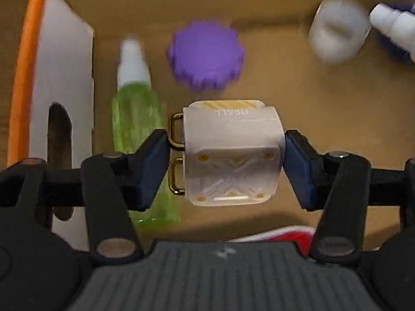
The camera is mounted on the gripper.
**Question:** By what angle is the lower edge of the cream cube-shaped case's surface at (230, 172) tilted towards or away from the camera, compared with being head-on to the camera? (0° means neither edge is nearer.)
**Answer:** Away from the camera by 43 degrees

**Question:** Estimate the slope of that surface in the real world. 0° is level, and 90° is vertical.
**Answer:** 60 degrees

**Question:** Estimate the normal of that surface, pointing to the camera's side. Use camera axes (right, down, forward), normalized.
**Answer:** x=0.01, y=0.65, z=-0.76

